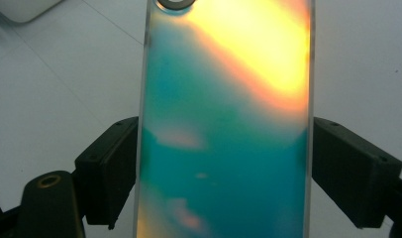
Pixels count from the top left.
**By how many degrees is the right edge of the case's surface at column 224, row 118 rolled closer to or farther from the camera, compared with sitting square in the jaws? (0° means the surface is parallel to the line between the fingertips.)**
Closer to the camera by 2 degrees.

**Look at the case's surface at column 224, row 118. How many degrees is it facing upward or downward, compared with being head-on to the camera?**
Upward by 4 degrees.

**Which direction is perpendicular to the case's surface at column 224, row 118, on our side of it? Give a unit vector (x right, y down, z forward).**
(-0.04, -0.07, -1.00)

